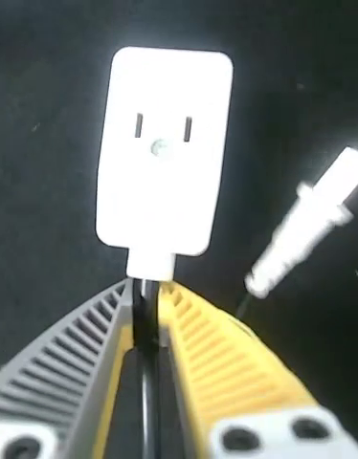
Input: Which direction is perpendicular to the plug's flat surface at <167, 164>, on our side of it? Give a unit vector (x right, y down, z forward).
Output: x=0.07, y=0.09, z=-0.99
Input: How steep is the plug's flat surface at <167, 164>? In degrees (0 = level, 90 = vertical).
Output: 6 deg
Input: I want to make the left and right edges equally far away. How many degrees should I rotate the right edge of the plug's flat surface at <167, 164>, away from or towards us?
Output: Turn it towards us by 3 deg
